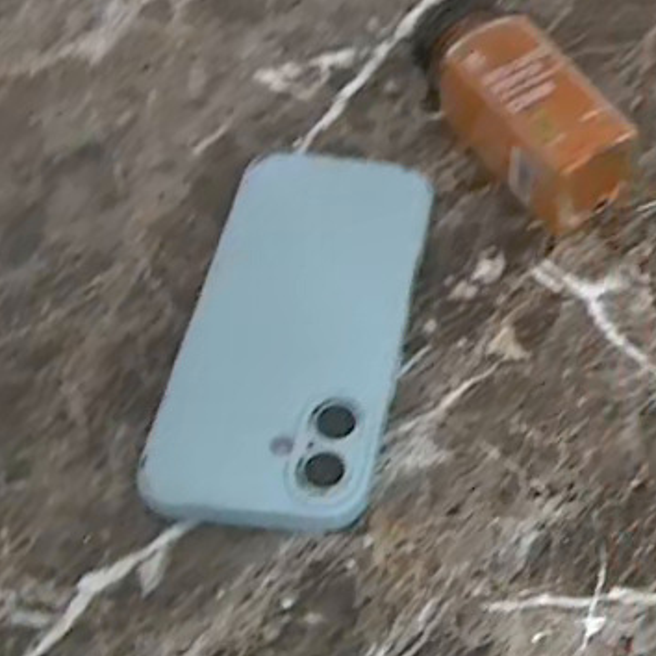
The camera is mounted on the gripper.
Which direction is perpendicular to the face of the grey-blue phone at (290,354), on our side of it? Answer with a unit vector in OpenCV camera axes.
x=-0.08, y=-0.60, z=-0.80
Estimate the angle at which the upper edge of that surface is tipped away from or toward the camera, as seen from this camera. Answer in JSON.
{"direction": "away", "degrees": 36}
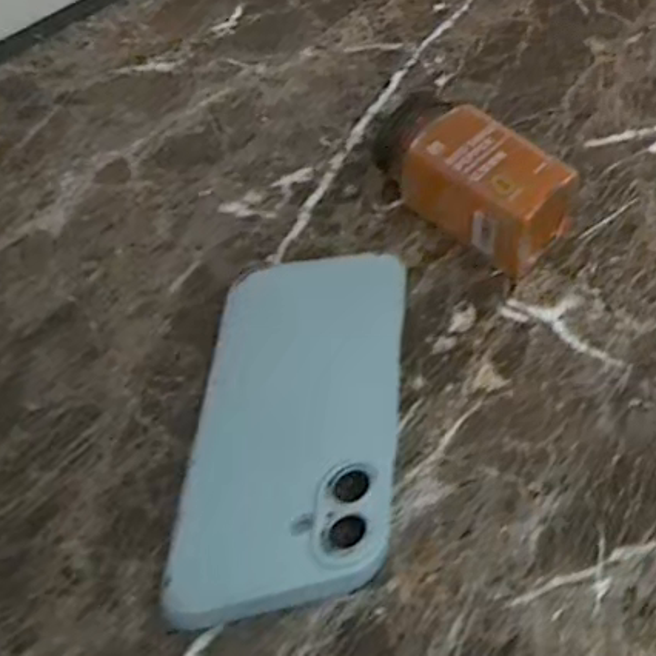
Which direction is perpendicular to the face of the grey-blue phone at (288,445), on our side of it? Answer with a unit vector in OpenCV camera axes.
x=-0.05, y=-0.66, z=-0.75
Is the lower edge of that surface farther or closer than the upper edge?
closer
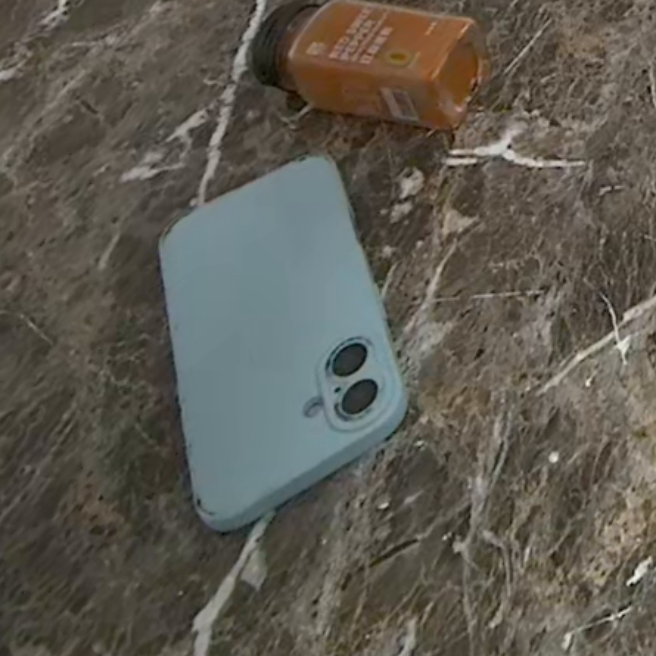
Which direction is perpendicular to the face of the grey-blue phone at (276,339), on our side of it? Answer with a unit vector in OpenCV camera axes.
x=-0.36, y=-0.52, z=-0.78
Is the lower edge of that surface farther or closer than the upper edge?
closer
